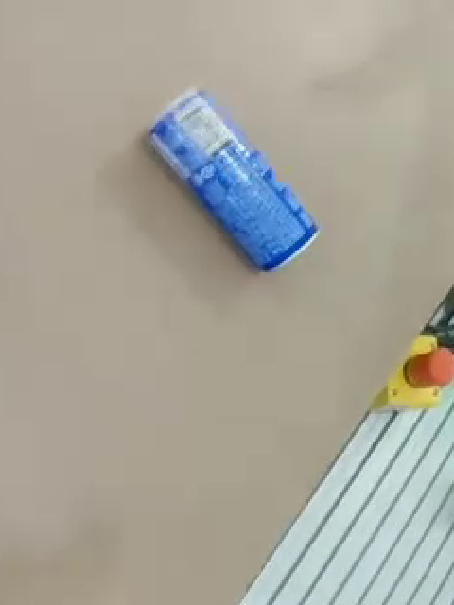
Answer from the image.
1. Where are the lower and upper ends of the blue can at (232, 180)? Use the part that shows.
(297, 253) and (165, 108)
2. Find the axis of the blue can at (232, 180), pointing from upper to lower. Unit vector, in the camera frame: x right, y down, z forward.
(0.67, 0.72, 0.18)
